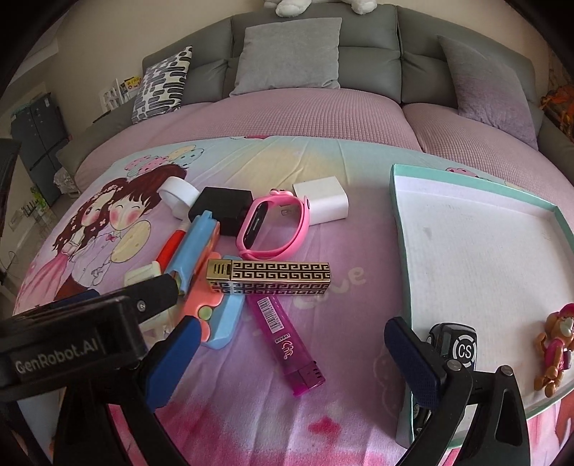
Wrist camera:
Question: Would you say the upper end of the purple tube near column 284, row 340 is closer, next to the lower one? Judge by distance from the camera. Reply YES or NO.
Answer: NO

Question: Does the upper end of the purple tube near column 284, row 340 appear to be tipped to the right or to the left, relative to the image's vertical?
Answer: to the left

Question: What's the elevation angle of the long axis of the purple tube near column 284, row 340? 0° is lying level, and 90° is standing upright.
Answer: 3 deg

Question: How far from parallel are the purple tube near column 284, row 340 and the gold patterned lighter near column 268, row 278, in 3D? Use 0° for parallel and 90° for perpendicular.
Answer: 68 deg

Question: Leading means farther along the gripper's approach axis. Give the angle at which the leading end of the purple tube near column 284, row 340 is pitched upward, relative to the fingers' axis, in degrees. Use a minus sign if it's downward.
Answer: 31

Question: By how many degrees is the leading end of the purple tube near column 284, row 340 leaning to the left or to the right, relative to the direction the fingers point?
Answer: to the left by 30 deg

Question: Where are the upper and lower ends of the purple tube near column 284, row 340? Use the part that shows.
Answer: column 257, row 289 and column 312, row 389

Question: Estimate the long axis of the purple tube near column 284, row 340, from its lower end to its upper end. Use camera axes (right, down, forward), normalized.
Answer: [-0.44, -0.58, 0.69]

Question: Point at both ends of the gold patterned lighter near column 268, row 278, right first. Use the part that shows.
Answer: column 330, row 280 and column 206, row 275

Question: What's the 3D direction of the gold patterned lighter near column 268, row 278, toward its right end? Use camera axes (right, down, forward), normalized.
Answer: [0.99, 0.07, 0.14]

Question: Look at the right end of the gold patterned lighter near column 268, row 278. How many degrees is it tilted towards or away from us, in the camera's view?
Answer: away from us by 4 deg

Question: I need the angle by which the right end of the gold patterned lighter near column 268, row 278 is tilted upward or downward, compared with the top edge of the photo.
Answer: downward by 2 deg

